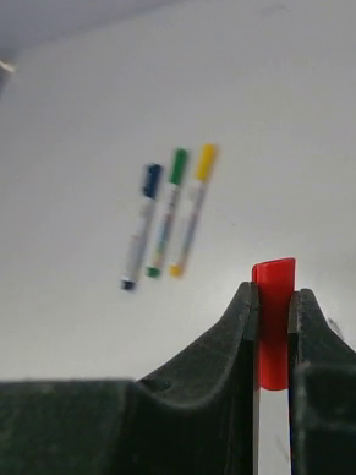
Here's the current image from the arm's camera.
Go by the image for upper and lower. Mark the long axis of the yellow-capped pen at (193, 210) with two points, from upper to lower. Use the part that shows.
(210, 143) and (177, 277)

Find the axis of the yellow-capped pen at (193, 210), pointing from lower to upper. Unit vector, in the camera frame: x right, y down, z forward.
x=0.23, y=-0.92, z=0.31

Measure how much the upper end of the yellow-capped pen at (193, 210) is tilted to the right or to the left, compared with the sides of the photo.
14 degrees to the right.

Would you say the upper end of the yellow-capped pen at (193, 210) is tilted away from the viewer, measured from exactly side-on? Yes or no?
Yes.

